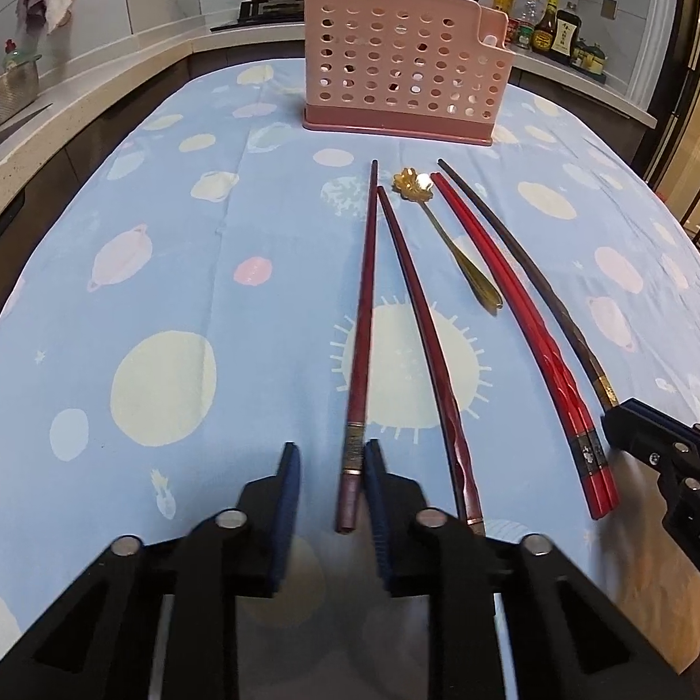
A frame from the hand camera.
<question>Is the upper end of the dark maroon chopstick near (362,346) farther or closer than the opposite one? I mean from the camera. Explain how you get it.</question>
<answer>Ends: upper (374,159); lower (344,533)
Axis, lower to upper (right, down, forward): (0.09, -0.85, 0.52)
Result: Farther.</answer>
